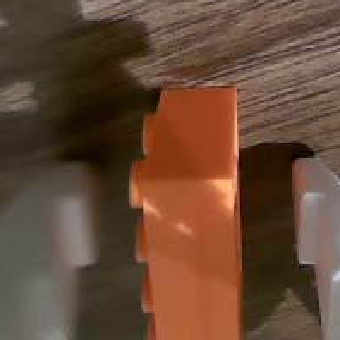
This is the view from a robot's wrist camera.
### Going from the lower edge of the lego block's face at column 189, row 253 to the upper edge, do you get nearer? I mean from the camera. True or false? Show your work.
Normal (right, down, forward): [-0.06, 0.56, -0.82]
Result: true

